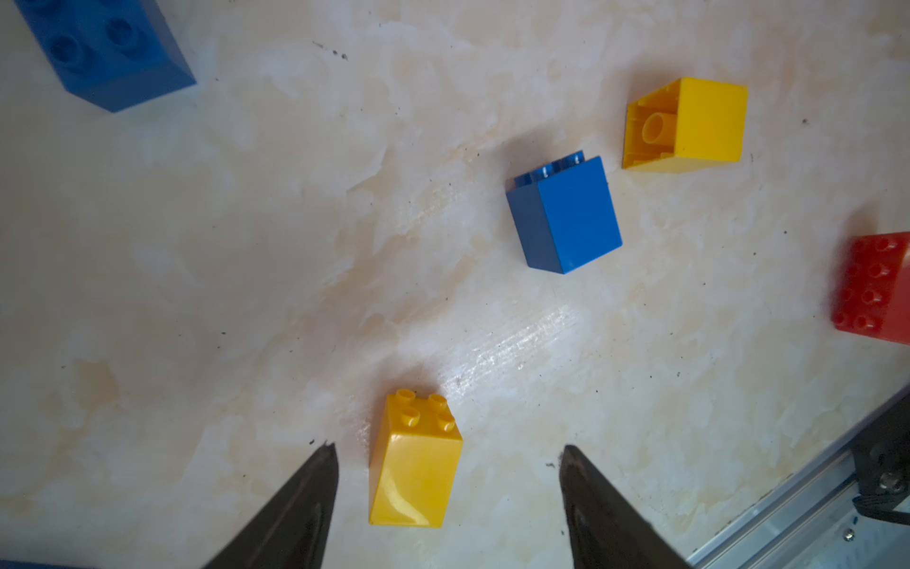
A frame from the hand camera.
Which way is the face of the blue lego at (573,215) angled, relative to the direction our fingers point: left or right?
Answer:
right
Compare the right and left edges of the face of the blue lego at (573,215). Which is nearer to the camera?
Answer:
left
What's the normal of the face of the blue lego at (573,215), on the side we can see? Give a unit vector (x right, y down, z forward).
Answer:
[0.24, 0.15, -0.96]
